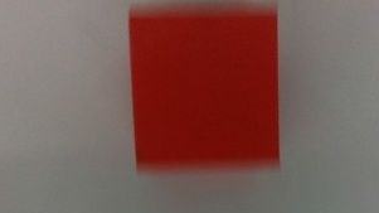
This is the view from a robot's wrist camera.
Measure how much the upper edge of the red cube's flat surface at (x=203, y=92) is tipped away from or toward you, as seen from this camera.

7° away from me

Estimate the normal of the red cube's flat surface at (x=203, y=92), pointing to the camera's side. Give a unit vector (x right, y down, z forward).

[-0.01, -0.10, -1.00]

